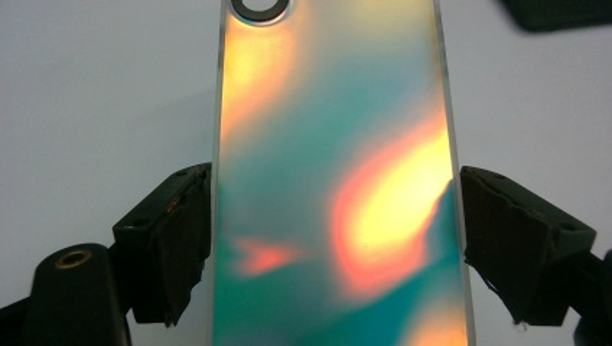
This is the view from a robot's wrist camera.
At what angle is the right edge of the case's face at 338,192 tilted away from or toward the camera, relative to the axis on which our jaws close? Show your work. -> Normal (right, down, forward): (0.05, -0.13, -0.99)
Line between the fingertips: (1.00, 0.00, 0.00)
Result: away from the camera by 3 degrees
